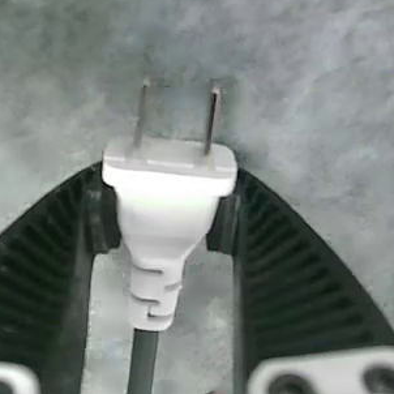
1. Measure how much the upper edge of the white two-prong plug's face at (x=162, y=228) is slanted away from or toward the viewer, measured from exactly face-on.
38° toward the viewer.
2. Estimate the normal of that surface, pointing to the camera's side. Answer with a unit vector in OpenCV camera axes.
[0.01, 0.57, -0.82]
